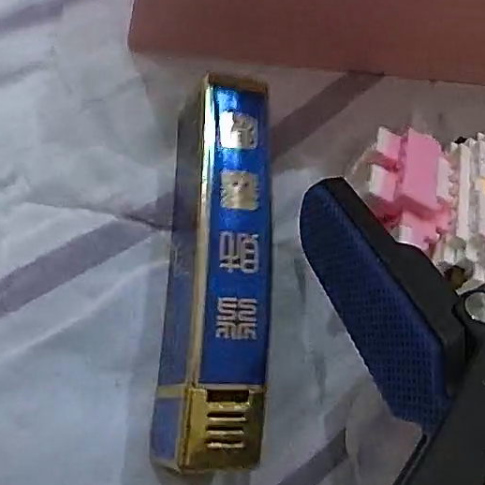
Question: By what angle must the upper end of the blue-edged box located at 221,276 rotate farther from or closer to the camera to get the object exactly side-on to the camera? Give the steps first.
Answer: Ends: upper 223,76; lower 203,473
Axis, lower to upper (right, down, forward): [0.00, -0.96, 0.28]
Result: turn it closer to the camera by 14°

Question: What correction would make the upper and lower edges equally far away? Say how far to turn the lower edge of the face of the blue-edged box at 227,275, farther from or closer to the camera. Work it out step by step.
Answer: Normal (right, down, forward): [0.35, -0.25, -0.90]
Result: turn it farther from the camera by 12°

